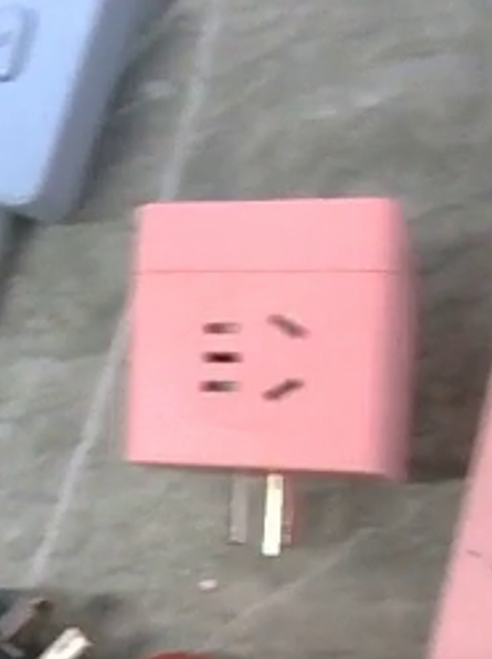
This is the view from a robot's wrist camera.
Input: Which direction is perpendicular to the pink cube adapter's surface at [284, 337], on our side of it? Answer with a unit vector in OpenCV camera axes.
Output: (-0.23, -0.18, -0.96)
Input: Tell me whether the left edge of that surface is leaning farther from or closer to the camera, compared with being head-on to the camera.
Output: Farther from the camera
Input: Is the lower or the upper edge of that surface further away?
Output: The upper edge
